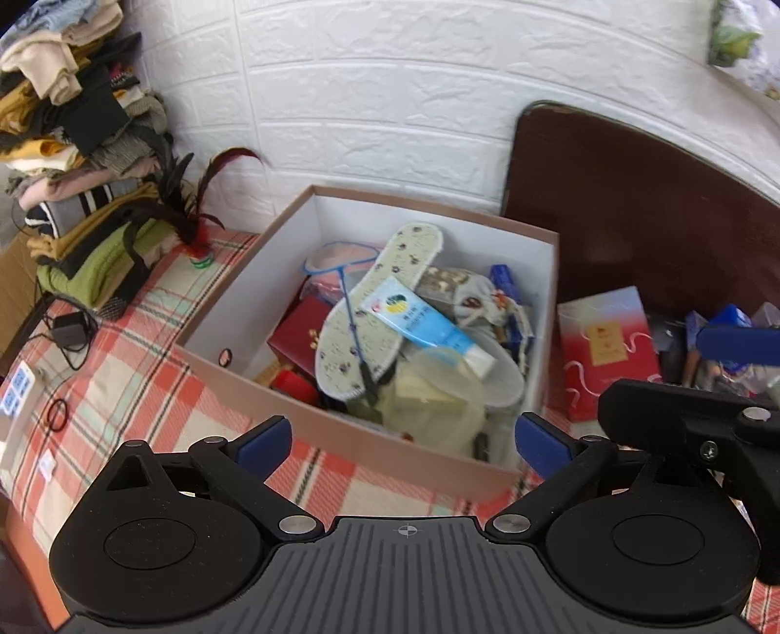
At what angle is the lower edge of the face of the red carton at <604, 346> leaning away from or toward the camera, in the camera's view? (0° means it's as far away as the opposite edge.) 33° toward
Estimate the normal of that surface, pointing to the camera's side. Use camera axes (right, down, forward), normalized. [-0.55, -0.59, -0.59]
